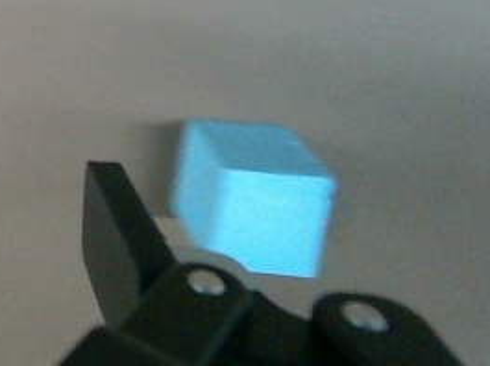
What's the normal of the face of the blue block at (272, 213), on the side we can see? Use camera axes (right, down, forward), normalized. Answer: x=0.30, y=0.44, z=-0.85
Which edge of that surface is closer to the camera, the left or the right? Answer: Left
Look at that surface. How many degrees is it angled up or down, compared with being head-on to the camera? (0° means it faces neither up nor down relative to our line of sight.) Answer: Down by 29 degrees
